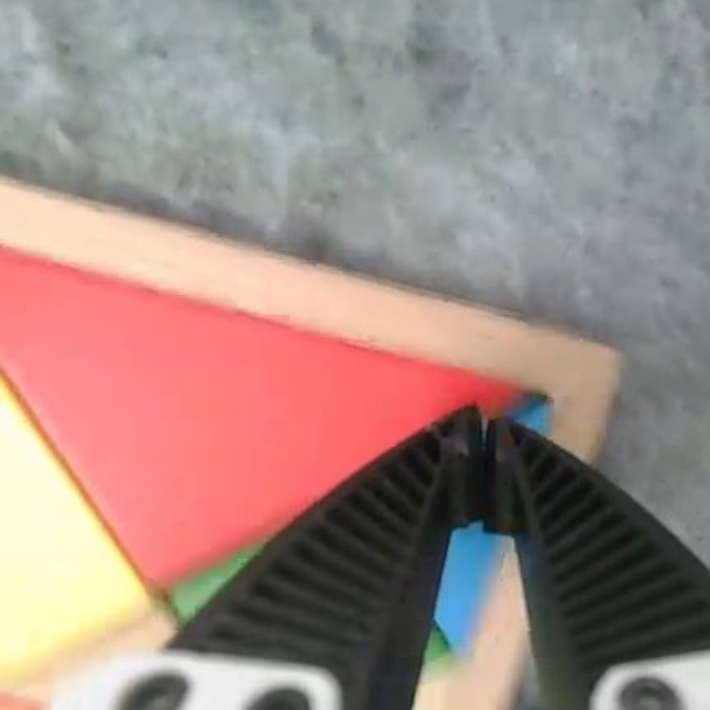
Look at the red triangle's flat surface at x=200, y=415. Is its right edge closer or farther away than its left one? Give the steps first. Normal (right, down, forward): [-0.14, 0.22, -0.97]
Result: closer
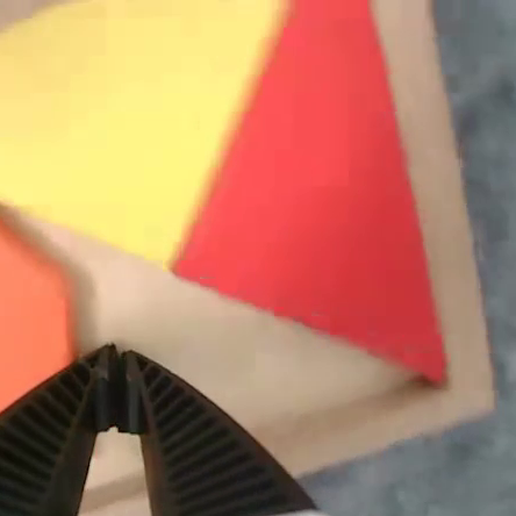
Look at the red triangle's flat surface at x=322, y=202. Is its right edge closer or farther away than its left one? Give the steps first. Normal (right, down, forward): [0.23, 0.32, -0.92]
Result: farther away
